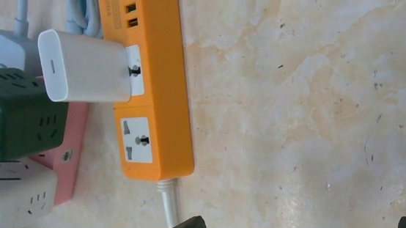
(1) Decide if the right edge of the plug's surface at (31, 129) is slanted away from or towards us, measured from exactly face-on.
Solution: Away
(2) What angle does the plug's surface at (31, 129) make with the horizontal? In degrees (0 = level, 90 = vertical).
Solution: 69°
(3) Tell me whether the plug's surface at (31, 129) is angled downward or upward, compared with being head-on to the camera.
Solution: Down
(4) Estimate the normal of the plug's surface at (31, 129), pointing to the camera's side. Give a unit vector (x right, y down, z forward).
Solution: (0.84, 0.41, -0.35)
